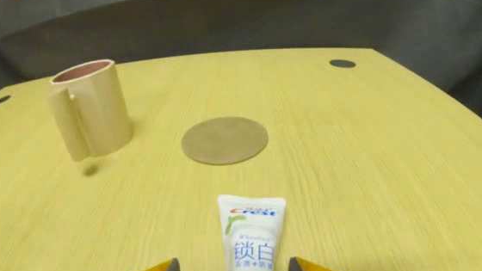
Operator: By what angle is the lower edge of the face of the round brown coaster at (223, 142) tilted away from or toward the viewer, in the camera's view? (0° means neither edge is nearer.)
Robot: 56 degrees toward the viewer
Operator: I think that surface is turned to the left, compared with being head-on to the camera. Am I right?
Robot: yes
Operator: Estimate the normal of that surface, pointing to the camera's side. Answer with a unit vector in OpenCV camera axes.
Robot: x=-0.08, y=-0.83, z=-0.55
